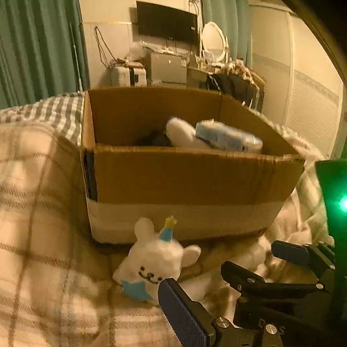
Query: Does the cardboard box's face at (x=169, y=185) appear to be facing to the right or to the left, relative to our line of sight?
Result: right
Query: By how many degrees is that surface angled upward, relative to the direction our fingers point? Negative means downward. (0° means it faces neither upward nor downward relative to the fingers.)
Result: -31
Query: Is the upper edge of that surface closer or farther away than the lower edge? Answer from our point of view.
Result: closer
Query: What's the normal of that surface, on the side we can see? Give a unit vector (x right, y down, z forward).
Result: x=0.28, y=0.55, z=-0.79
